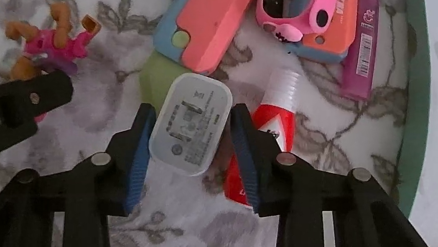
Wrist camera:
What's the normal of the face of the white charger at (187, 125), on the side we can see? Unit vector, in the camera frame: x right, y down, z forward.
(-0.05, -0.01, -1.00)
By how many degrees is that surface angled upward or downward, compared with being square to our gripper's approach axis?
up by 33°
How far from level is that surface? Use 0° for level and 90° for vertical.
2°
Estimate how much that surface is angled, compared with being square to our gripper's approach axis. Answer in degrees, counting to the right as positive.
-11
